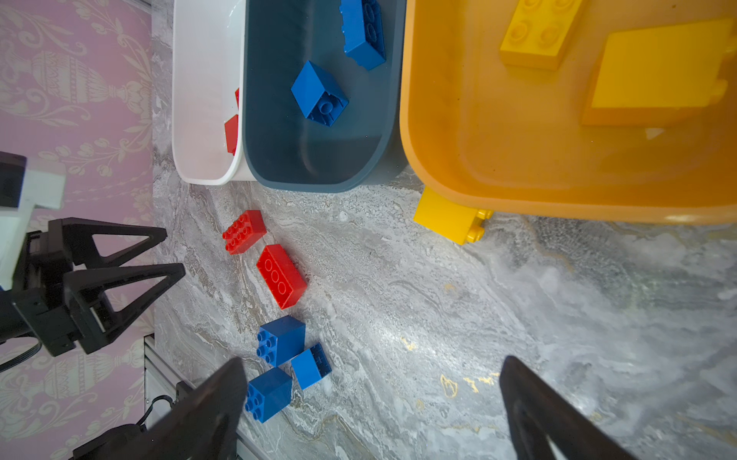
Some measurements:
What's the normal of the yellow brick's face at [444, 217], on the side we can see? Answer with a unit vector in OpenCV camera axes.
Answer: [-0.57, 0.05, -0.82]
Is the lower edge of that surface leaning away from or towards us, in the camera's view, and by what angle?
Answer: Away by 1°.
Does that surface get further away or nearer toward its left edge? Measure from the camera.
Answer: Further away.
